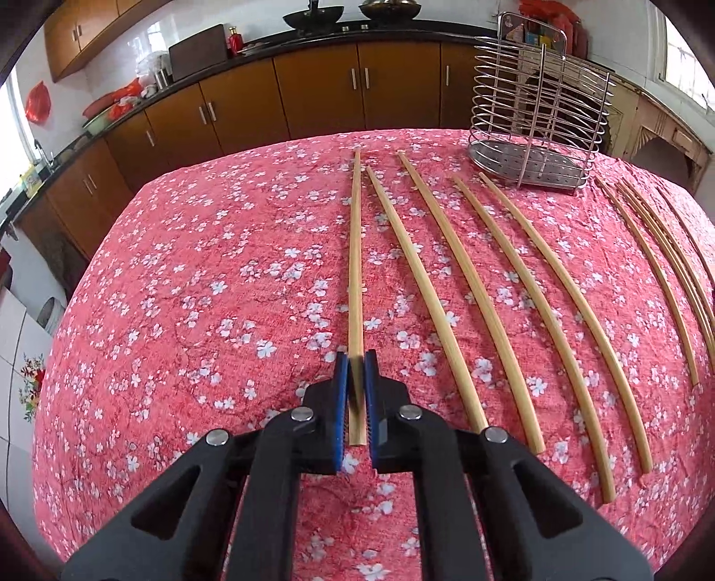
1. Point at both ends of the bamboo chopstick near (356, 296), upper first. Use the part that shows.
(356, 147) and (356, 445)
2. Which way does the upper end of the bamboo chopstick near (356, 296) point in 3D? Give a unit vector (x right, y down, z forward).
(0.00, -0.80, 0.61)
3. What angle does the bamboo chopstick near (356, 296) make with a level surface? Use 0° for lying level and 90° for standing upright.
1°
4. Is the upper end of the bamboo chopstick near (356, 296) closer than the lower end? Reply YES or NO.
NO
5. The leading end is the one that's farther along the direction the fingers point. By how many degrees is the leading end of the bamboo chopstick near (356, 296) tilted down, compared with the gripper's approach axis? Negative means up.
-37
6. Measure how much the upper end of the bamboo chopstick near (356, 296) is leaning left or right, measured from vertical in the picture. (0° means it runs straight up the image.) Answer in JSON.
{"direction": "none", "degrees": 0}
